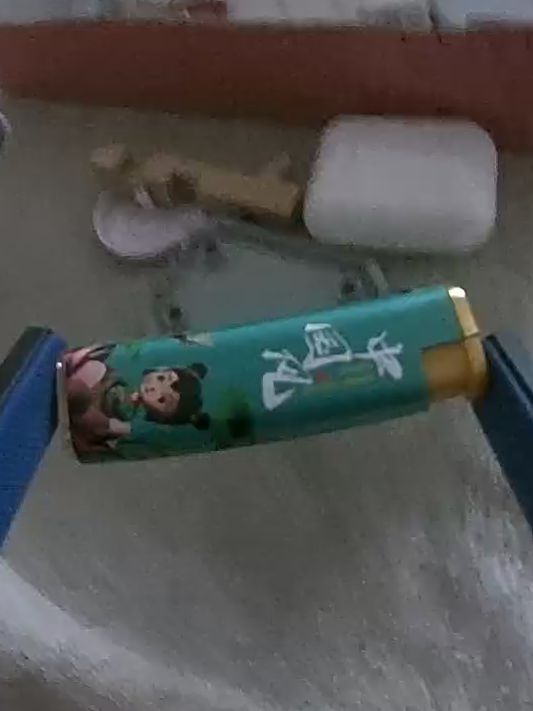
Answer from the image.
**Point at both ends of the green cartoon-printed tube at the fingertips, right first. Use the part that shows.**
(480,337) and (63,411)

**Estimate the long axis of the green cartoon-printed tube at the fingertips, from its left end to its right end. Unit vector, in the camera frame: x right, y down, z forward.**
(0.98, -0.18, -0.01)

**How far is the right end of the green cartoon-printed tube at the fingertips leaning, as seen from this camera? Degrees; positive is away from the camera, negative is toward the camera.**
0

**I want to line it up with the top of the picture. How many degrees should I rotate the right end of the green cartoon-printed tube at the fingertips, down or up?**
turn it 10 degrees down

